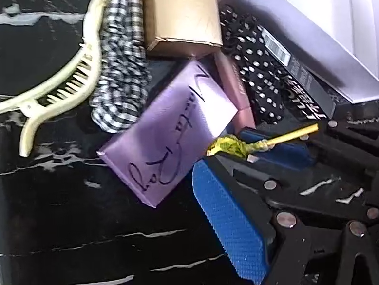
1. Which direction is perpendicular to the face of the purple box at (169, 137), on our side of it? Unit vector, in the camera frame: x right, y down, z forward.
x=0.51, y=0.04, z=-0.86
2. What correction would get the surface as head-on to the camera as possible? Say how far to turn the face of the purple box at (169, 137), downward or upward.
turn it up by 2 deg
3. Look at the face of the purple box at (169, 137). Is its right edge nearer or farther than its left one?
farther
